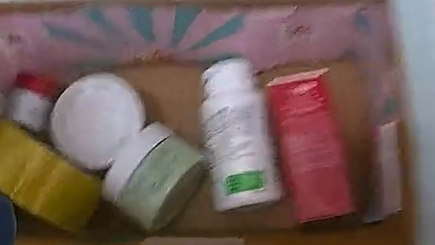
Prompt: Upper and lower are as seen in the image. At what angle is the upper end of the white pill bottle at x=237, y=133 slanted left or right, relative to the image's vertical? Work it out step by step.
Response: Ends: upper x=225, y=59; lower x=249, y=207
Result: left by 9°

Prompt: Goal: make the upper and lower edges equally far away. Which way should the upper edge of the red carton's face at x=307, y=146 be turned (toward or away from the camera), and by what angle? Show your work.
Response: Normal (right, down, forward): [-0.12, -0.27, -0.96]
Result: turn it toward the camera by 13°

